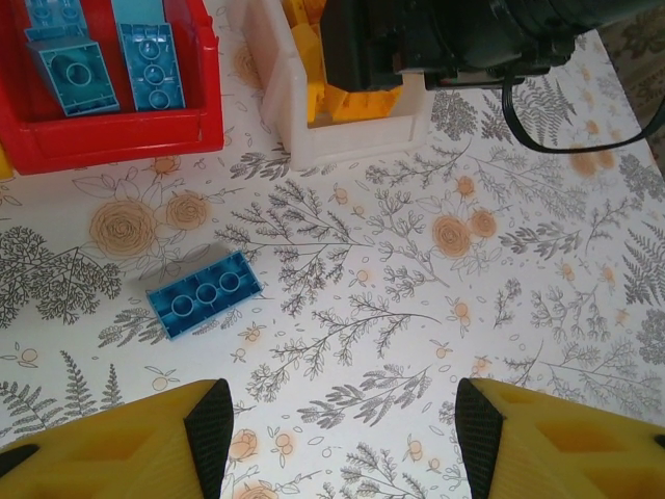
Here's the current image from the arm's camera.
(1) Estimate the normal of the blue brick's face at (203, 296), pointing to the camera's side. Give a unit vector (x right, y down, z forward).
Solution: (0.35, -0.25, -0.90)
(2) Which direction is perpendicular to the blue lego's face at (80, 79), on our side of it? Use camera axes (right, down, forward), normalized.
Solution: (0.67, 0.43, -0.60)
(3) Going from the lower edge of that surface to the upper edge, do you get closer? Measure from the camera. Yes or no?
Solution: Yes.
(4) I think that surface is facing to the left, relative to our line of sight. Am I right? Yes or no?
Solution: No.
